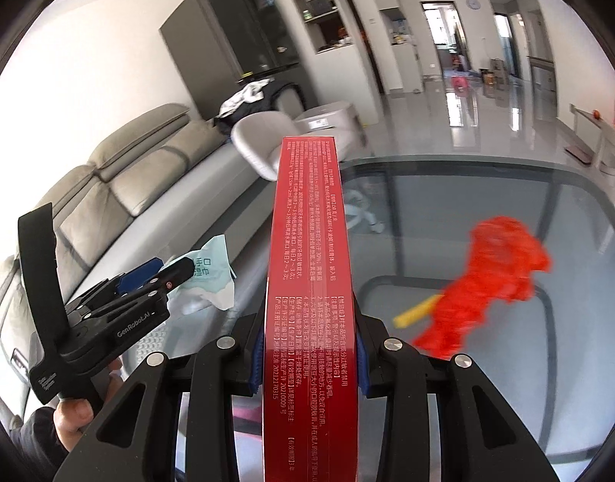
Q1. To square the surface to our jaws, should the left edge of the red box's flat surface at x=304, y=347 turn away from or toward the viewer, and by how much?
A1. Turn it 1° toward the viewer.

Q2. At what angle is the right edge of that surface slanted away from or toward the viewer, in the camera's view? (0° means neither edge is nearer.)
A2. 1° toward.

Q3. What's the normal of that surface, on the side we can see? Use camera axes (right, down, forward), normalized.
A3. (-0.01, -0.53, -0.85)

